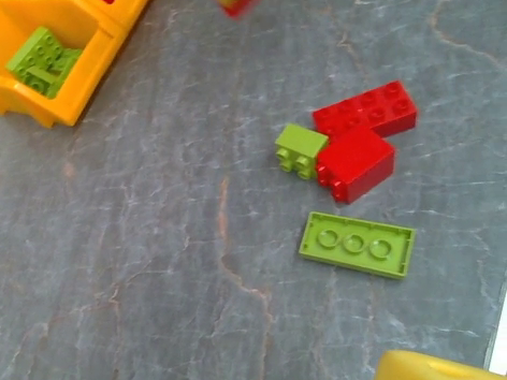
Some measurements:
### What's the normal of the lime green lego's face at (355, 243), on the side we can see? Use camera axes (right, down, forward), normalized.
x=-0.20, y=-0.47, z=-0.86

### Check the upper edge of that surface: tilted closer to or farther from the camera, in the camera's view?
farther from the camera

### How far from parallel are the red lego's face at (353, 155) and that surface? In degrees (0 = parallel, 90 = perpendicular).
2 degrees

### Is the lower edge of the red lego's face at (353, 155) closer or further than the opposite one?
closer

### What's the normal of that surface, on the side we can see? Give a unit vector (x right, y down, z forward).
x=-0.22, y=-0.44, z=-0.87

